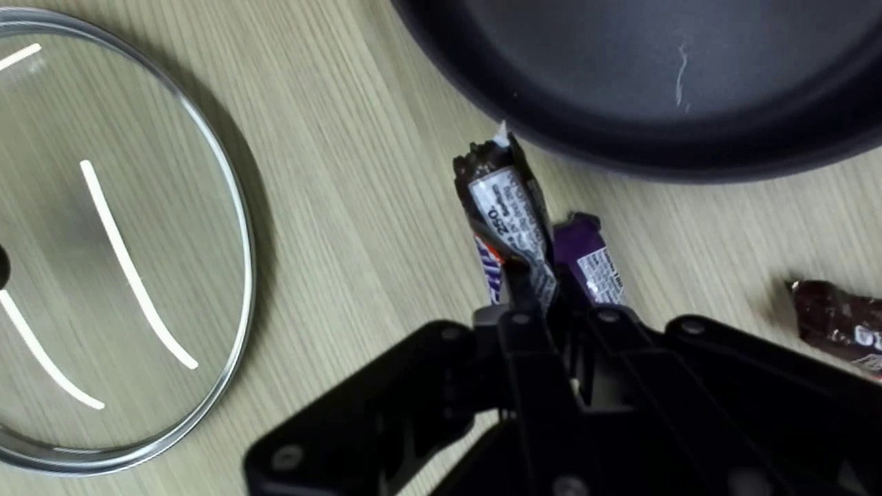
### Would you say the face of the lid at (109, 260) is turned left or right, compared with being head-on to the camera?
left

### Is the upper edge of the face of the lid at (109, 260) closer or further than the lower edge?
closer

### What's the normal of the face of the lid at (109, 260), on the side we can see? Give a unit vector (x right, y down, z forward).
x=-0.14, y=0.12, z=-0.98

